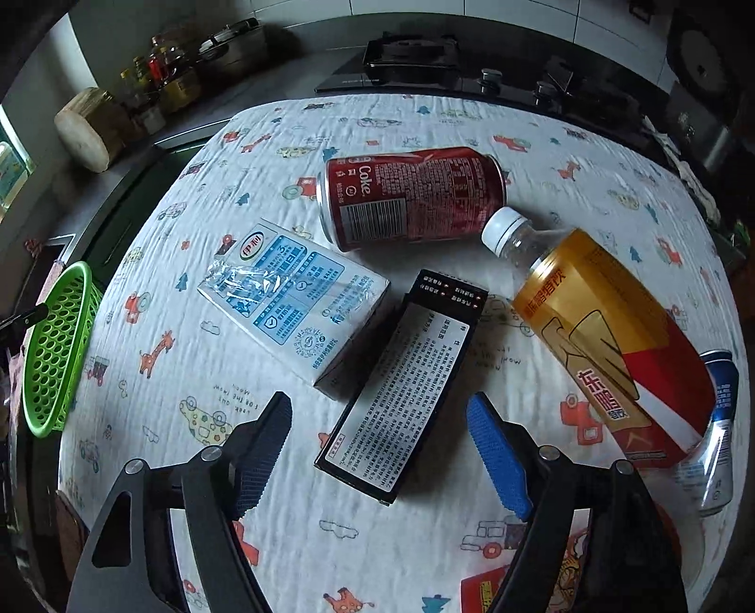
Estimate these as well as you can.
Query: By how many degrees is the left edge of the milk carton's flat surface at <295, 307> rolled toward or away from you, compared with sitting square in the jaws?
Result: 8° away
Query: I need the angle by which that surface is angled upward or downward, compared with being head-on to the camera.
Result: 30° up
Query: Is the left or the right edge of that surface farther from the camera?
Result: left
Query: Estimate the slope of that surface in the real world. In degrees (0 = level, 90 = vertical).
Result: 2°
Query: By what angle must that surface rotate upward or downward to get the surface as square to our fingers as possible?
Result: turn it 41° down
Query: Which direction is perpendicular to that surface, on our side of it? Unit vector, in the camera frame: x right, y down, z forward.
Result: x=-0.13, y=-0.47, z=-0.87
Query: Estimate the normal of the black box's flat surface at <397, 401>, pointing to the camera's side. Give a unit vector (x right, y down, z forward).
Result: x=-0.08, y=-0.45, z=-0.89
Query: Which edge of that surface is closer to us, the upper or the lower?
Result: lower
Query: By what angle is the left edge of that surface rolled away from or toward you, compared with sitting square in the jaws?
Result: 5° away
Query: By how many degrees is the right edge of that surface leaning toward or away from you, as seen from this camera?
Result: 1° toward
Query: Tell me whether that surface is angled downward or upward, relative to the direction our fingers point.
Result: up
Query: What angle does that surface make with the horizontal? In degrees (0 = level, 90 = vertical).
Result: 1°
